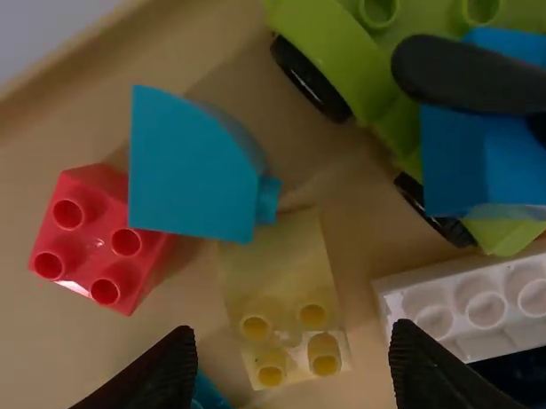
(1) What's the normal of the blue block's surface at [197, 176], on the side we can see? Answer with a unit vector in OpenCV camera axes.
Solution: x=-0.02, y=0.19, z=-0.98
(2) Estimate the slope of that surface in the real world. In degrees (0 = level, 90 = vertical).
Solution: 3 deg
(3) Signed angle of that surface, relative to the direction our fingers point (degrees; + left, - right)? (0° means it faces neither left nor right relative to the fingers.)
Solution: -2
